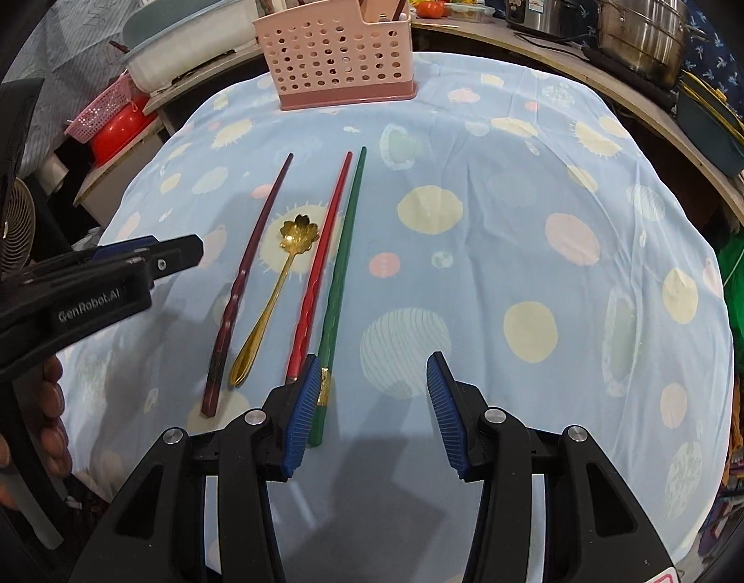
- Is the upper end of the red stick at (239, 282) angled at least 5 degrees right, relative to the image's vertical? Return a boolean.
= True
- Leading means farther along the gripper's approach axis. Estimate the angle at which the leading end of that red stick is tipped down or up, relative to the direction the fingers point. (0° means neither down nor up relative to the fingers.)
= Up by 45 degrees
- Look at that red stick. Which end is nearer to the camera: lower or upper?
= Lower
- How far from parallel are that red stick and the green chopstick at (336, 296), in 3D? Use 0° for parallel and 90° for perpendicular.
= 1 degree
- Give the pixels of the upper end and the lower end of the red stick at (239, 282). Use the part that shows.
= (292, 153) and (207, 417)
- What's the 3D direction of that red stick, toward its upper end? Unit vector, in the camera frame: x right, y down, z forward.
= x=0.06, y=-0.86, z=0.51
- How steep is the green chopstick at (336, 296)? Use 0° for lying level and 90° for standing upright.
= 1 degree
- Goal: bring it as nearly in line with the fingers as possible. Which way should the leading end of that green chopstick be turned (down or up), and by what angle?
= Turn it down by 44 degrees
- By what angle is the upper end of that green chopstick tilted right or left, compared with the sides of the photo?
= Right by 9 degrees
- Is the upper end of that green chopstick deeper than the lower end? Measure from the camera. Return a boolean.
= True
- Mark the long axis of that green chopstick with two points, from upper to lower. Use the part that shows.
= (363, 146) and (316, 447)
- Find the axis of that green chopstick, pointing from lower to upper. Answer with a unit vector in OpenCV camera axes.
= x=0.07, y=-0.86, z=0.51
